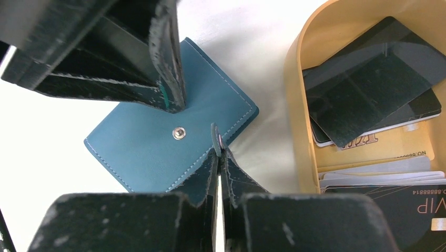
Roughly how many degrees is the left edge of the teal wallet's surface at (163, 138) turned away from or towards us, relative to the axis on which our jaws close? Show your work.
Normal (right, down, forward): x=-0.03, y=-0.10, z=-0.99
Line between the fingertips: x=1.00, y=0.00, z=0.00
Result: 2° away.

